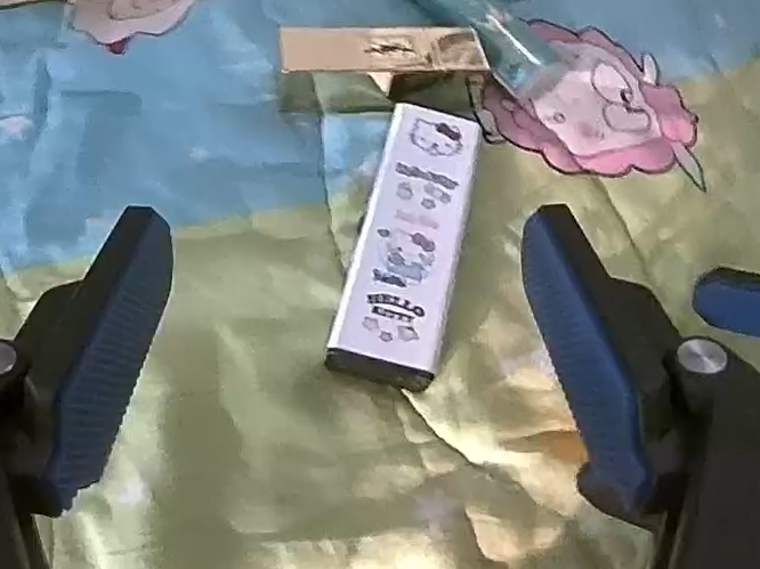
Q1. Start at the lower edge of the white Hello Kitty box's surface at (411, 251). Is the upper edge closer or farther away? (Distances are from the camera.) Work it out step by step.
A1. Normal (right, down, forward): [0.16, -0.44, -0.89]
Result: farther away

